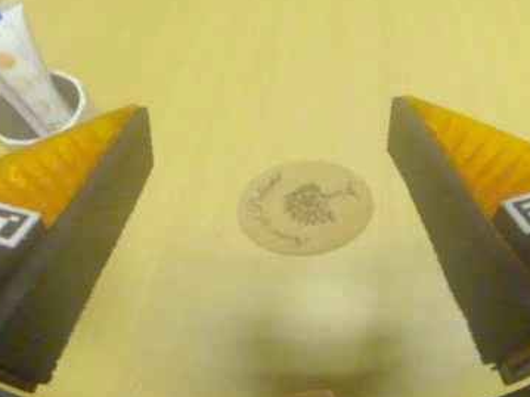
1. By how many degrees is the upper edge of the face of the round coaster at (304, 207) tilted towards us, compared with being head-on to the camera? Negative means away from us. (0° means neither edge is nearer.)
-20
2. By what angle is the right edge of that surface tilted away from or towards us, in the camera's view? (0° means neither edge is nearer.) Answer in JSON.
{"direction": "towards", "degrees": 7}
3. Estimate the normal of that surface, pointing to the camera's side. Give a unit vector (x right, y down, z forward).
(-0.18, -0.37, -0.91)
